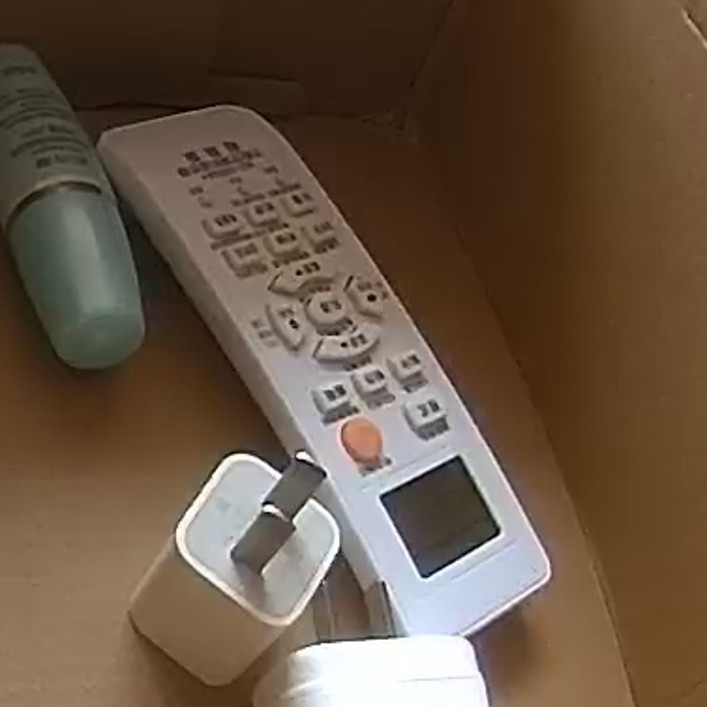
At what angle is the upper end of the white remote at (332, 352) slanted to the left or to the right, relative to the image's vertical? left by 34 degrees
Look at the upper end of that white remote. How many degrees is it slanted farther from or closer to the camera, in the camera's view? farther by 14 degrees
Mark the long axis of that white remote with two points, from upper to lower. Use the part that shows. (146, 99) and (492, 621)
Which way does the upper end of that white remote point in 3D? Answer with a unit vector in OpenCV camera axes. [-0.56, -0.80, 0.21]
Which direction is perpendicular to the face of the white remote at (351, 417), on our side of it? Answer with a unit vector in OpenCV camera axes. [0.48, -0.52, -0.71]
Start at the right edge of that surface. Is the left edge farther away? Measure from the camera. nope
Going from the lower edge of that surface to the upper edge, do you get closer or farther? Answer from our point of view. farther
